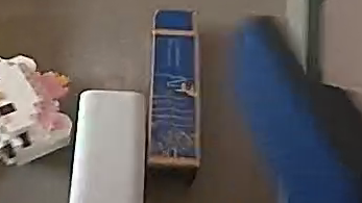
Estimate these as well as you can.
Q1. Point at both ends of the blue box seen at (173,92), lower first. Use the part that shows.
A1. (170,174) and (175,9)

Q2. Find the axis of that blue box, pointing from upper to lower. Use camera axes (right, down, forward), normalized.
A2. x=0.00, y=0.84, z=-0.54

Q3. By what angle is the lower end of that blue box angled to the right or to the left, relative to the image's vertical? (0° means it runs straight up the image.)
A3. left by 2°

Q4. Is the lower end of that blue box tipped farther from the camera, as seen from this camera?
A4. no

